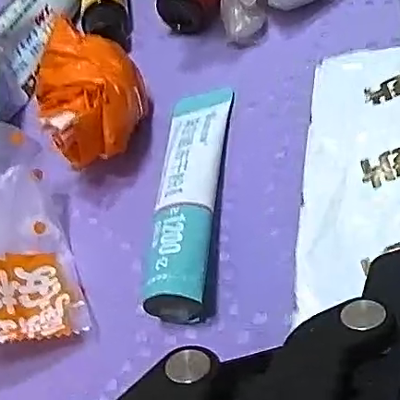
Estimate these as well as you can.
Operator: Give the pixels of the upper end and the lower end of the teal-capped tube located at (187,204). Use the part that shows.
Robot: (207,84) and (176,325)
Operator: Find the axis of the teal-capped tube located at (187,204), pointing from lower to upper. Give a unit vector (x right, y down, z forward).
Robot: [0.10, -0.70, 0.70]
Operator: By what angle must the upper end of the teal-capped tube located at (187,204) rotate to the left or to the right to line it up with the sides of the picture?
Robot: turn it to the left by 7 degrees
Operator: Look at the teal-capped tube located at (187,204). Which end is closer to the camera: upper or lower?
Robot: the lower end
